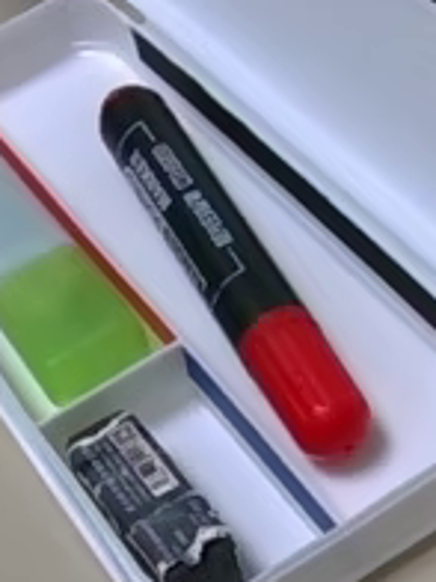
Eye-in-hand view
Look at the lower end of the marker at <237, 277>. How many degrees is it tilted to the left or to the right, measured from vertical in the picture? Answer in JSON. {"direction": "right", "degrees": 33}
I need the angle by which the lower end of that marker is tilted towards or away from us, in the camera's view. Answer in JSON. {"direction": "towards", "degrees": 44}
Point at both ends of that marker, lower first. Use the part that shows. <352, 454> and <116, 91>
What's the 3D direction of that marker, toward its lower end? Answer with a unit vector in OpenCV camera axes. (0.40, 0.63, -0.67)
